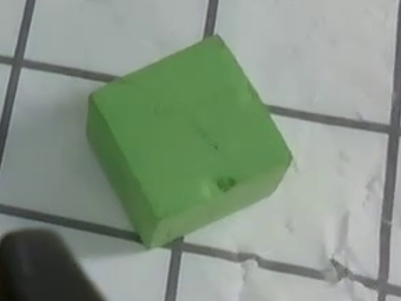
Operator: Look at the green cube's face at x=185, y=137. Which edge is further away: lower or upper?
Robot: the upper edge
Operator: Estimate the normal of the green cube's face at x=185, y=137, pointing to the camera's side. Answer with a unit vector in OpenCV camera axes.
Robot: x=0.10, y=-0.27, z=-0.96
